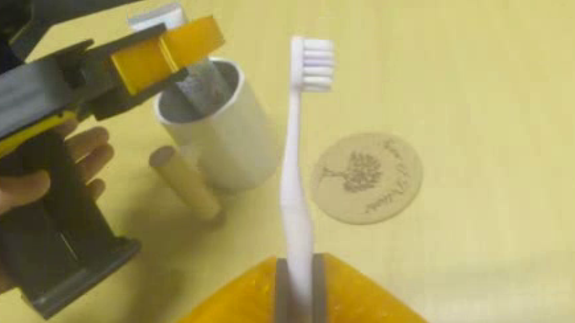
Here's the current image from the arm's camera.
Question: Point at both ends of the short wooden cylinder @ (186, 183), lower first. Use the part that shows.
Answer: (216, 217) and (157, 149)

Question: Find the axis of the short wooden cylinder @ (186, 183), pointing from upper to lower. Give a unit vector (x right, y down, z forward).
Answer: x=0.25, y=0.58, z=0.77

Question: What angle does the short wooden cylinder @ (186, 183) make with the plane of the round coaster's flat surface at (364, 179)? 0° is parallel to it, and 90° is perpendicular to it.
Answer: 87 degrees.

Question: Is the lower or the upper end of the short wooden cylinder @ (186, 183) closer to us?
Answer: Upper.

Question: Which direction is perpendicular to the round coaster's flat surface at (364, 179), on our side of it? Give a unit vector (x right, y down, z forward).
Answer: x=-0.26, y=-0.54, z=-0.80

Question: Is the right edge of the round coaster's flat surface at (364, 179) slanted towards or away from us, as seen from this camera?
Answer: Towards.

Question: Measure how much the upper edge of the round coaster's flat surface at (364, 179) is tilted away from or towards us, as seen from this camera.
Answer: Away by 30 degrees.

